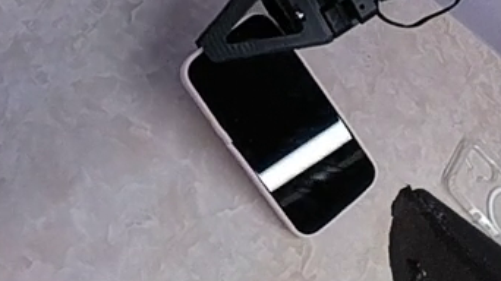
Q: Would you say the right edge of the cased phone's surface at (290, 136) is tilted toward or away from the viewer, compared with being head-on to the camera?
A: Away.
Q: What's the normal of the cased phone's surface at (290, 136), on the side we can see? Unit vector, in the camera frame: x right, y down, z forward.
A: x=0.36, y=-0.03, z=-0.93
